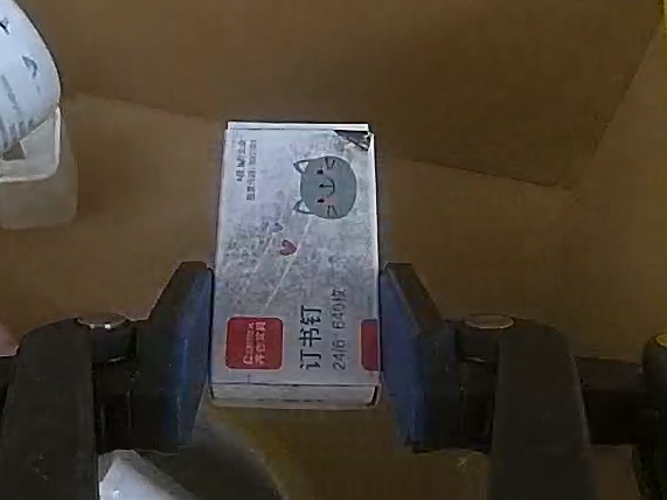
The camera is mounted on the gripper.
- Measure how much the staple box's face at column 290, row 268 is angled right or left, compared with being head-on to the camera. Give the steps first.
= Normal (right, down, forward): [0.06, -0.43, -0.90]
Result: Right by 1°
